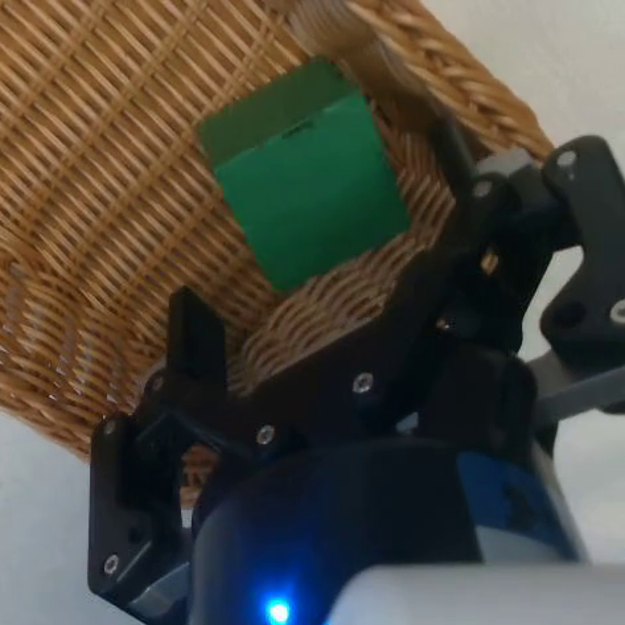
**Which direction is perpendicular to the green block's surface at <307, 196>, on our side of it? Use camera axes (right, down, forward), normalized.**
x=0.16, y=0.54, z=-0.82

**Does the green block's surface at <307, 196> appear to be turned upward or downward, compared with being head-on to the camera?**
Down

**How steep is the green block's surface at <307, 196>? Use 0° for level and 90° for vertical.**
2 degrees

